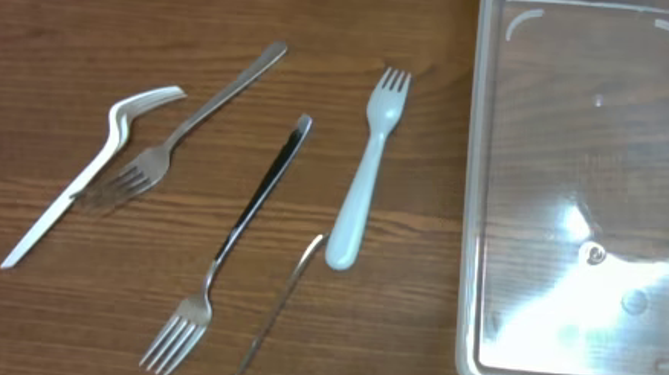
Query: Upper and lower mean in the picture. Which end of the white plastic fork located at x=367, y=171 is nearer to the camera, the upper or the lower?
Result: lower
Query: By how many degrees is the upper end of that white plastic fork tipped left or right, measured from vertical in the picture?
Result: right by 17 degrees
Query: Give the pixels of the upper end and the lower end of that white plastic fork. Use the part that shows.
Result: x=397, y=69 and x=337, y=270
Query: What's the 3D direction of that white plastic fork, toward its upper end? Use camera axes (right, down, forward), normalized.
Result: x=0.29, y=-0.92, z=0.28
